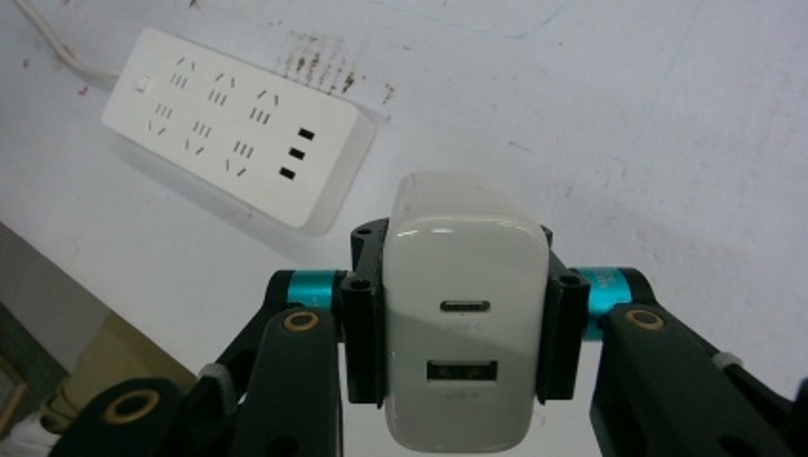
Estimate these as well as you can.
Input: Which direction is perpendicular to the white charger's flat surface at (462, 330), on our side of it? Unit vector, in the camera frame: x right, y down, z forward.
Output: x=-0.04, y=0.26, z=-0.97
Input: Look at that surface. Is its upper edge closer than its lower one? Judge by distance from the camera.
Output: Yes.
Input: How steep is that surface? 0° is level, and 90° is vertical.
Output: 28 degrees.
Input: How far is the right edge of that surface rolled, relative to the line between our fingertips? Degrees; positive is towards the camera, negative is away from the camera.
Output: 2
